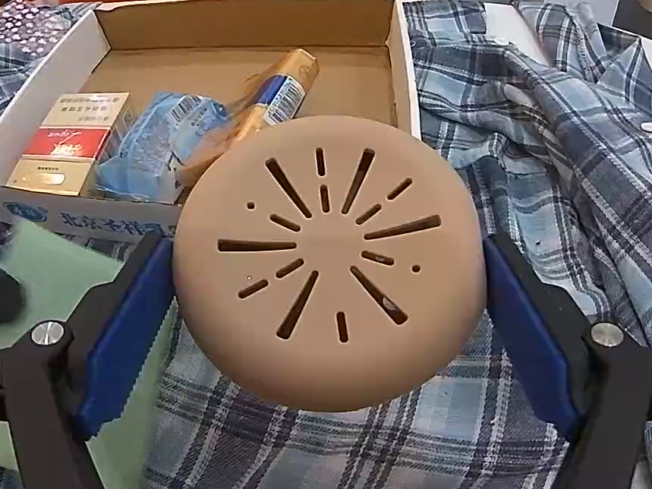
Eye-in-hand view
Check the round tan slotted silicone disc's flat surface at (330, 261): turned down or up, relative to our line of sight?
up
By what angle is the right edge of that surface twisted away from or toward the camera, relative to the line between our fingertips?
toward the camera by 2°
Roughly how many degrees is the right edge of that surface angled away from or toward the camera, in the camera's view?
toward the camera by 1°
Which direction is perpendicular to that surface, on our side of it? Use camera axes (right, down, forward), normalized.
(-0.02, -0.40, -0.92)
